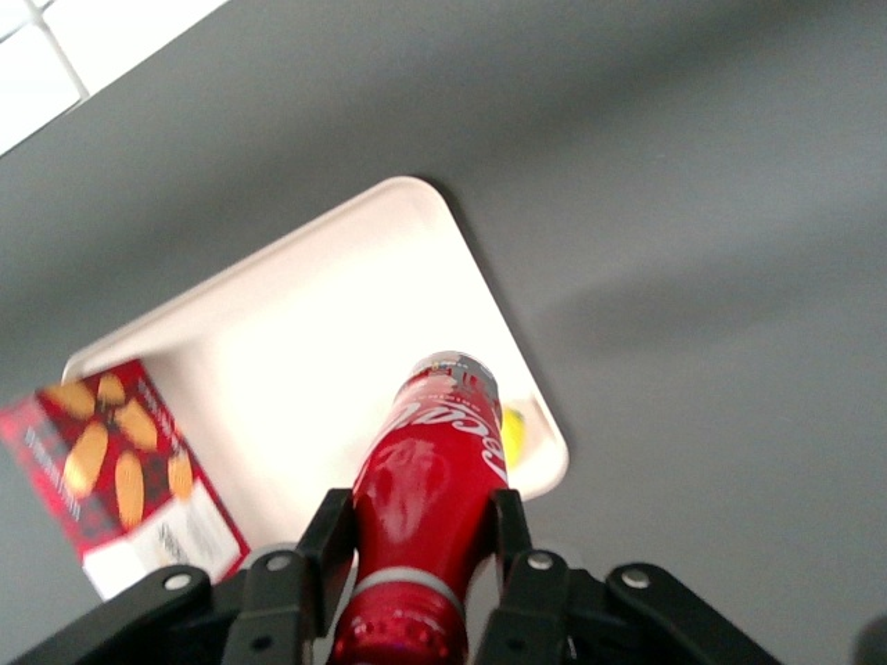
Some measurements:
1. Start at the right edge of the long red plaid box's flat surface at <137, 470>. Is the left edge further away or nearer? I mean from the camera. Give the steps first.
Normal (right, down, forward): (0.89, -0.41, -0.22)
Result: Nearer.
